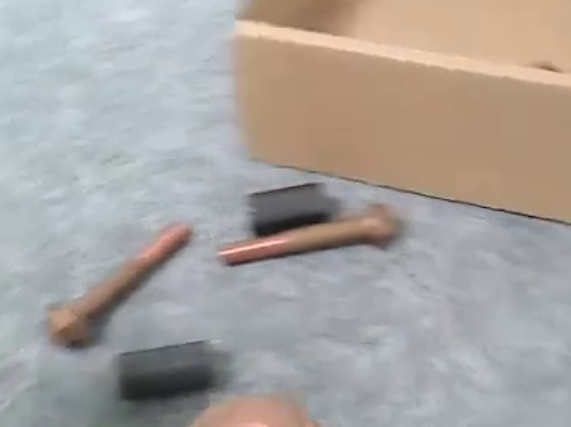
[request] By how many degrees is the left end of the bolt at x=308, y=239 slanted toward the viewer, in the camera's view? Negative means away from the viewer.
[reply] 2
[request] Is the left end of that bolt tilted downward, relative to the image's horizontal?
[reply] yes
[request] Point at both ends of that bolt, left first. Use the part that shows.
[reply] x=219, y=256 and x=399, y=221
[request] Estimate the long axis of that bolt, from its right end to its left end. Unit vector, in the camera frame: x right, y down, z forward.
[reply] [-0.98, 0.19, -0.01]
